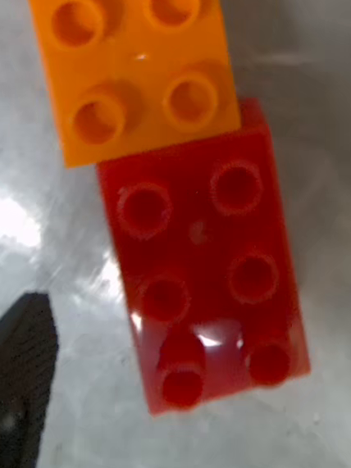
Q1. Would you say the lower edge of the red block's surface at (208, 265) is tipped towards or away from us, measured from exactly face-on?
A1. away from us

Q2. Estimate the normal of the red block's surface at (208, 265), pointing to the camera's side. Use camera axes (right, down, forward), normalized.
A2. (-0.01, 0.42, -0.91)

